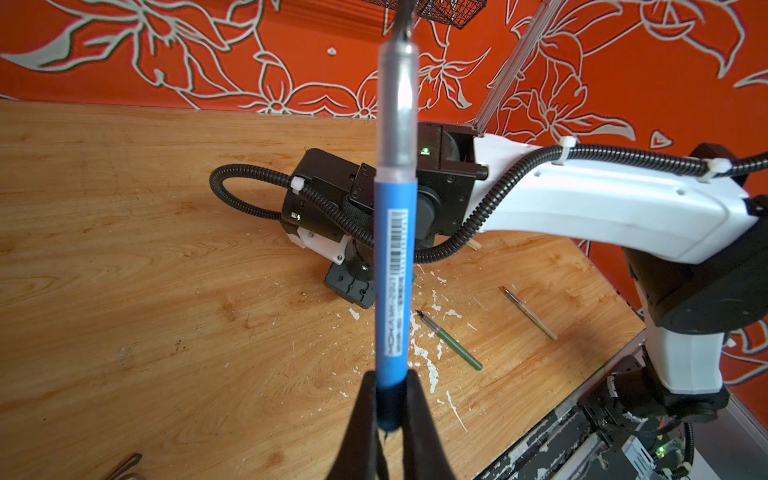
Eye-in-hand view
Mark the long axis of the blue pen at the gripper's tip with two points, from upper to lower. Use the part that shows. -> (400, 0) and (391, 431)
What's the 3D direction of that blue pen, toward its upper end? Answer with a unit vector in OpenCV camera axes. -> [0.01, -0.96, -0.28]
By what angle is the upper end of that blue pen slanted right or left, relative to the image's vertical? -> Right by 1 degree
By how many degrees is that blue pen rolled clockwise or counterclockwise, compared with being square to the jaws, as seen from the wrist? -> Clockwise by 1 degree
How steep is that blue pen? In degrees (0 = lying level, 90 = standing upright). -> 51 degrees
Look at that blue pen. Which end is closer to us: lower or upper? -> The upper end
